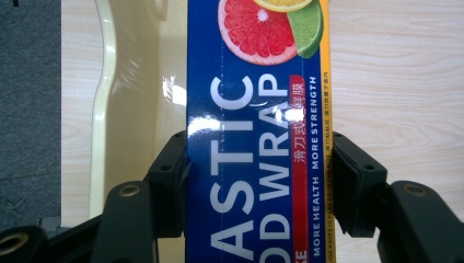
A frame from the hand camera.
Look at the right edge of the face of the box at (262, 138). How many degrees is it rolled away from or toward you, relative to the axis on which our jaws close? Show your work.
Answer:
Normal (right, down, forward): x=0.02, y=-0.09, z=-1.00
Line between the fingertips: x=1.00, y=0.00, z=0.00
Result: Away from me by 1 degree.
